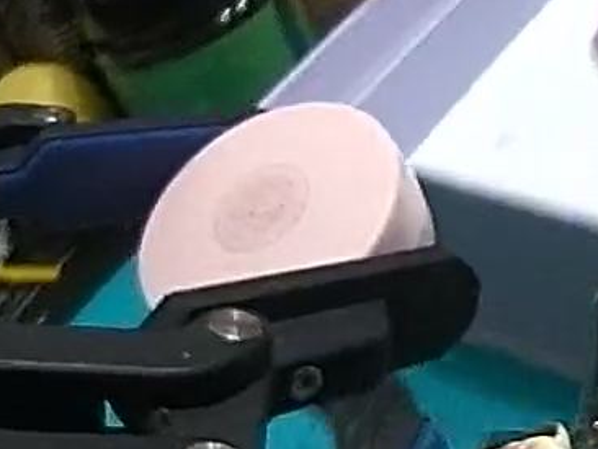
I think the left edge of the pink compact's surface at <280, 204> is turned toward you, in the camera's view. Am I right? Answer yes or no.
No.
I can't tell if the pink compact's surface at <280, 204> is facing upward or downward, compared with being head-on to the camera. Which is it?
Up.
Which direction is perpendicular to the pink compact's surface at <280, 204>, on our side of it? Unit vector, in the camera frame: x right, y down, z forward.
x=-0.43, y=-0.59, z=-0.68
